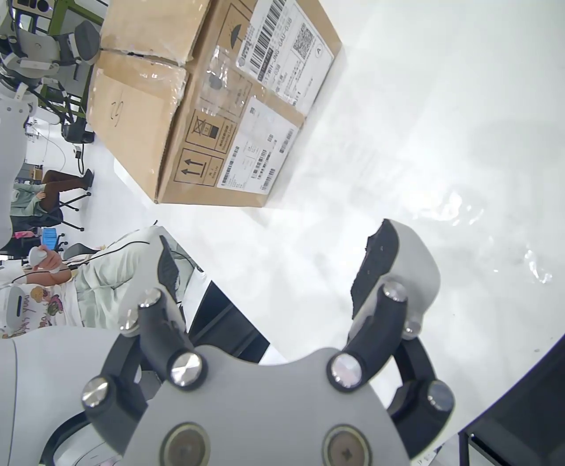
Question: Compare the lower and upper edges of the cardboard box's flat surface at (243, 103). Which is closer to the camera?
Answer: the upper edge

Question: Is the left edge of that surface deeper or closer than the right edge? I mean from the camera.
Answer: closer

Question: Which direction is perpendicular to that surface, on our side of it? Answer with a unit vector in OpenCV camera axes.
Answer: (0.69, 0.57, -0.43)

